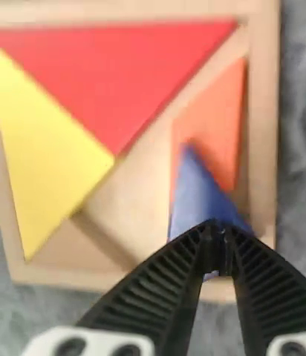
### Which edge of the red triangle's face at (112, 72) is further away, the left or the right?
the left edge

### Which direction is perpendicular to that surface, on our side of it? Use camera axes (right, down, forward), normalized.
[-0.42, 0.22, -0.88]

